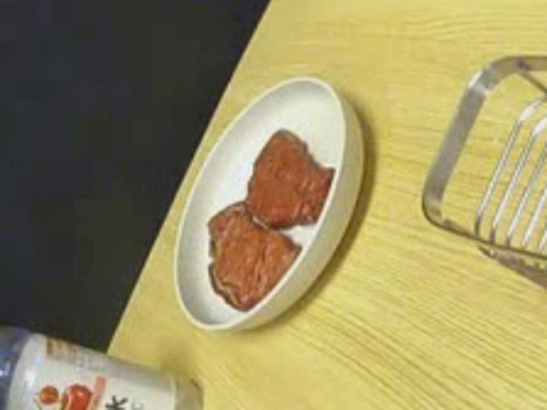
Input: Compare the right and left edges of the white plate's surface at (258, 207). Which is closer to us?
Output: The right edge.
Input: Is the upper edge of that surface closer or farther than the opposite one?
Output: Farther.
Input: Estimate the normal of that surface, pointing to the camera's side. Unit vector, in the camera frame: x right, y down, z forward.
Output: (-0.81, -0.34, -0.48)
